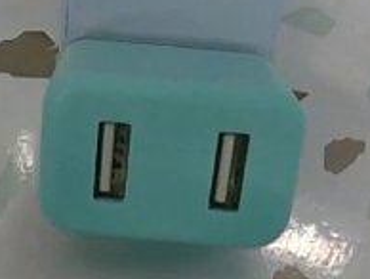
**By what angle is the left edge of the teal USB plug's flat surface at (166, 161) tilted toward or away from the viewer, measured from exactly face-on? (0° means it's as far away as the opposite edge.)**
3° toward the viewer

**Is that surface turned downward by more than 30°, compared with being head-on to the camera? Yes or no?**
no

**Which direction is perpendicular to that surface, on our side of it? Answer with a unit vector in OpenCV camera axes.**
(0.07, 0.23, -0.97)

